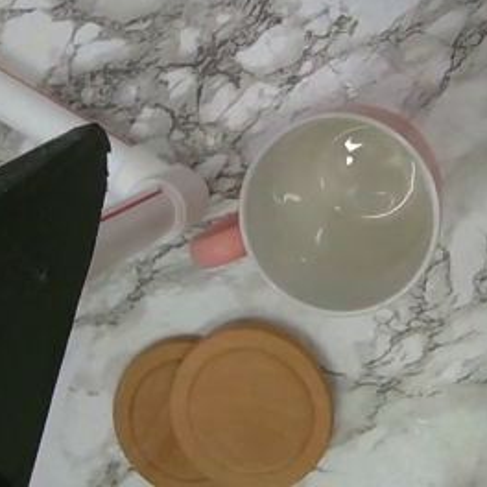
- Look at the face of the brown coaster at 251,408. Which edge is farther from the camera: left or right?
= The left edge
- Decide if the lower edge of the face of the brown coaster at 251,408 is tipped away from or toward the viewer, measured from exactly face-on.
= Away
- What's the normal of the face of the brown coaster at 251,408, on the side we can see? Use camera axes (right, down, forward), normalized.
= (-0.26, 0.25, -0.93)
